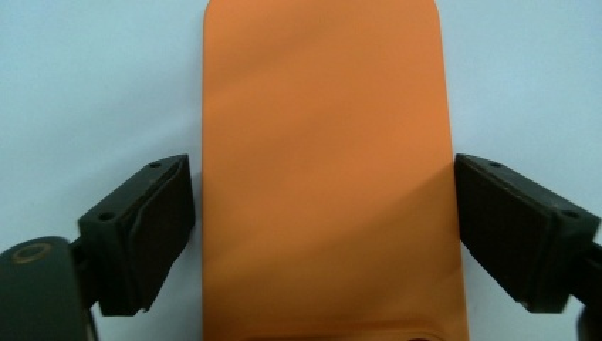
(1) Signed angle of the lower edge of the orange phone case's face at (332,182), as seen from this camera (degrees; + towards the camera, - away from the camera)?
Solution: 2
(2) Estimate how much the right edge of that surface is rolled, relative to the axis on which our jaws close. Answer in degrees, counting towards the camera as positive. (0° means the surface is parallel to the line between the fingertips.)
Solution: -1
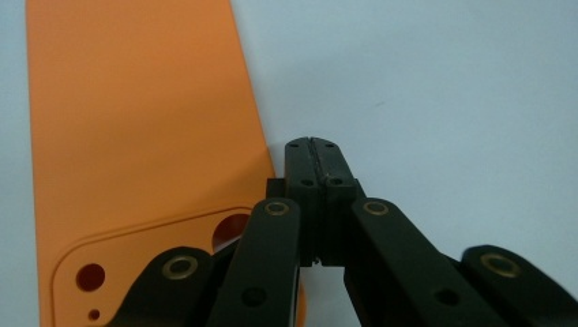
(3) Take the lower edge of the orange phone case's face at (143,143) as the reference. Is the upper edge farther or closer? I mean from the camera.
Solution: Farther
